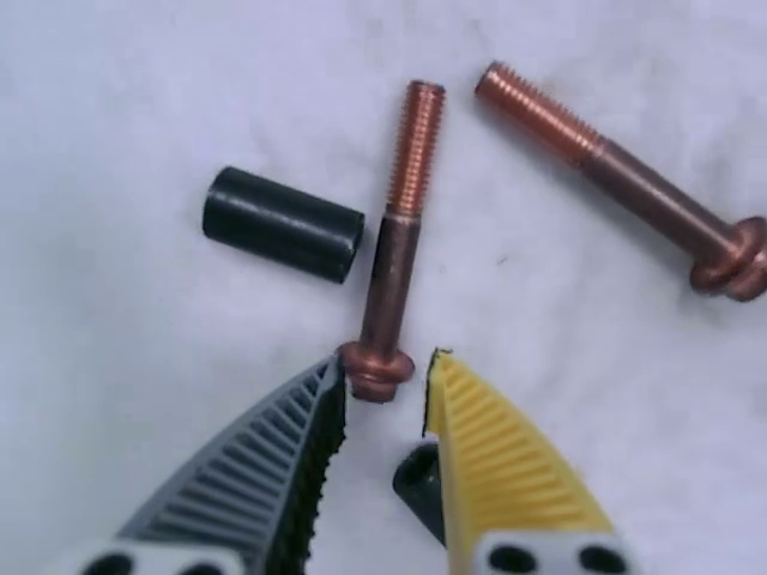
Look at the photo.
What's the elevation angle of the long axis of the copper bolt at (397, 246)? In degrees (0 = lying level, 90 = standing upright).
5°
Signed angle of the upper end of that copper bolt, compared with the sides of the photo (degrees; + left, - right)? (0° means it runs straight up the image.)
-11
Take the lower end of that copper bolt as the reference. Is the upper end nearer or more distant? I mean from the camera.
nearer
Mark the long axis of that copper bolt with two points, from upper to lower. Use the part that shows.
(429, 83) and (368, 401)
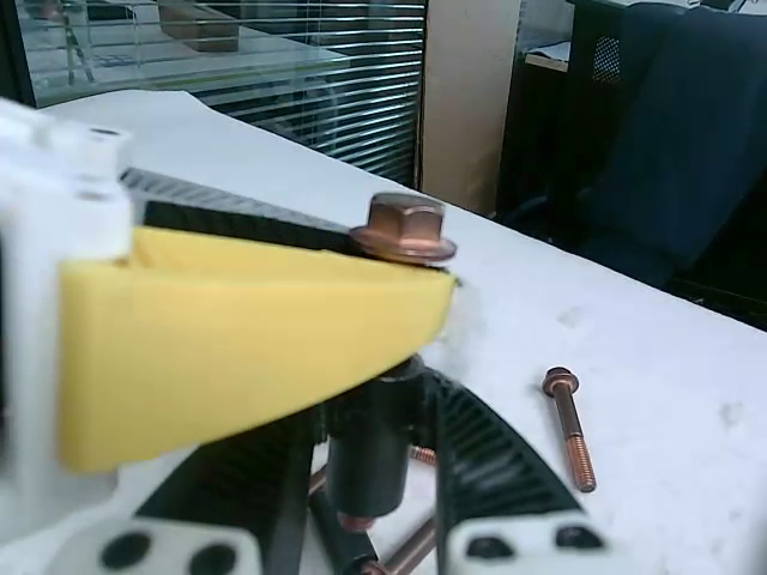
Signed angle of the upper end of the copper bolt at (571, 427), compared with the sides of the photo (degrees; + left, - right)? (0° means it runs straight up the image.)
14
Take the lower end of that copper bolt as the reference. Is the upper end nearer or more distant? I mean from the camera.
more distant
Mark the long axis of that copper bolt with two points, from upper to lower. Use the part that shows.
(556, 367) and (587, 492)
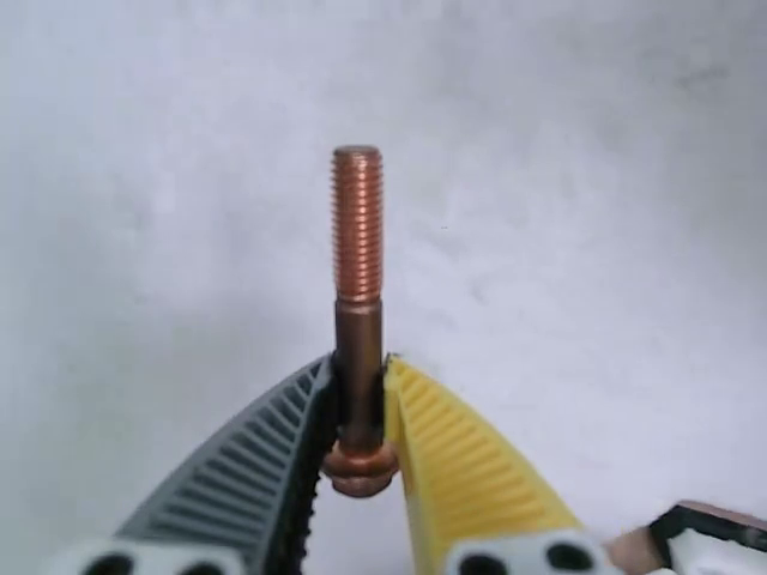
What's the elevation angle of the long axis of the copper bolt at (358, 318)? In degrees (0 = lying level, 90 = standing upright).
6°
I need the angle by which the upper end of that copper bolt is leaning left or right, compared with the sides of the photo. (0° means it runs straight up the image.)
left by 1°
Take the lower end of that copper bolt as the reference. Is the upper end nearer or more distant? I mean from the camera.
nearer
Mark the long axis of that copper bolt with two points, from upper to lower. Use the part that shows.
(354, 146) and (362, 496)
